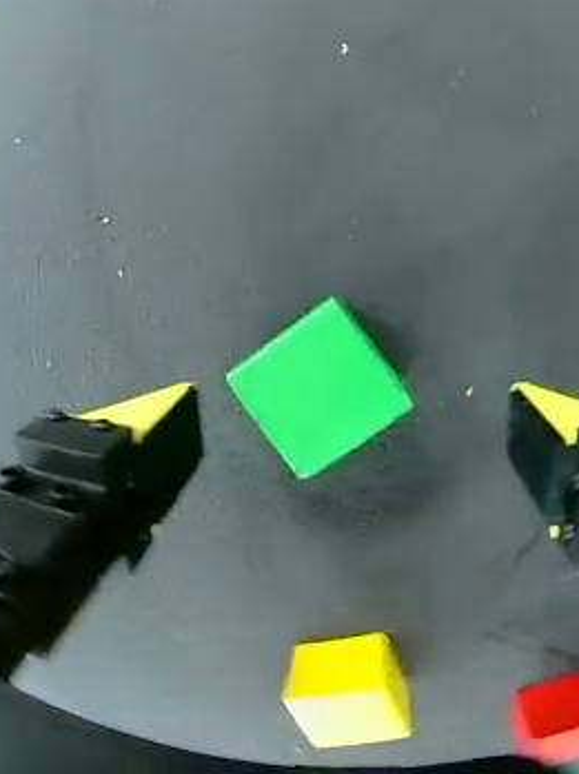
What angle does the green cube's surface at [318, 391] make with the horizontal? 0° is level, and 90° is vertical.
1 degree

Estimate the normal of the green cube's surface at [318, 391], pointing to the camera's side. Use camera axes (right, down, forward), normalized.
[-0.19, 0.17, -0.97]

